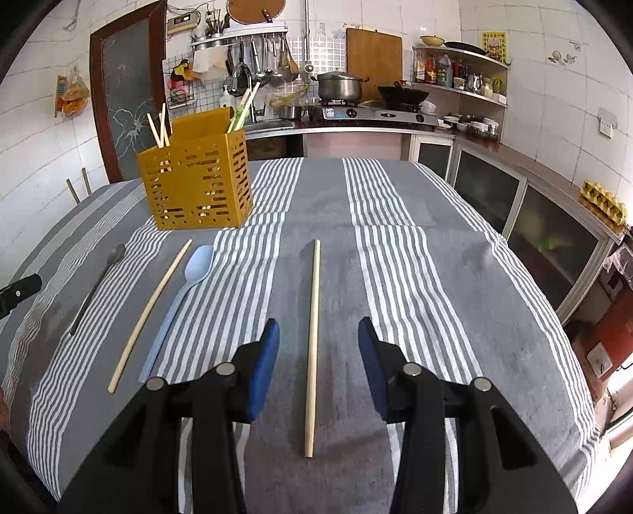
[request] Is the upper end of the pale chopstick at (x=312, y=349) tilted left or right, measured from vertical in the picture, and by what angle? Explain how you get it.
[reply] Ends: upper (x=317, y=239); lower (x=308, y=457)
Result: 2° right
